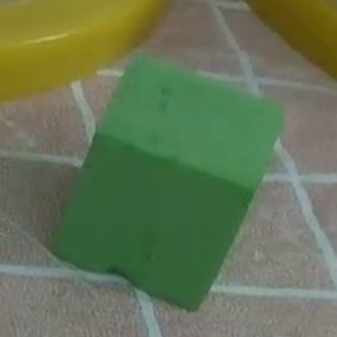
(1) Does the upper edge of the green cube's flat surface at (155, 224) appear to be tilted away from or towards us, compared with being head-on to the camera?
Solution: Towards.
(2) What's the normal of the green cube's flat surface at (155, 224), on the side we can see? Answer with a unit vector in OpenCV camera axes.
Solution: [-0.17, 0.50, -0.85]
